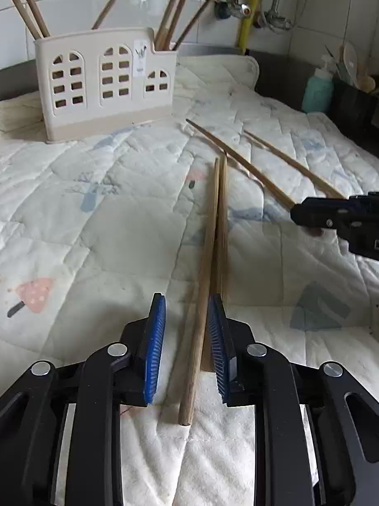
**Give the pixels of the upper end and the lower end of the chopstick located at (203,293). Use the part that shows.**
(217,158) and (184,425)

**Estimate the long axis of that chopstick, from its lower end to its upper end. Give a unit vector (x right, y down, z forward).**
x=0.13, y=-0.75, z=0.65

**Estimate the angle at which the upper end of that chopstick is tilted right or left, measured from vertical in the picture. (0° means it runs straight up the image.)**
7 degrees right

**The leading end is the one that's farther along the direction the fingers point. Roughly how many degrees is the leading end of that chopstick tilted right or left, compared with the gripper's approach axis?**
10 degrees right

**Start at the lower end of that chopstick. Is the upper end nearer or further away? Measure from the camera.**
Further away

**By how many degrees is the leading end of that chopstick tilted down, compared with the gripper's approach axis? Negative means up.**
-30

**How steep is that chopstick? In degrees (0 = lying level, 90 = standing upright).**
1 degree

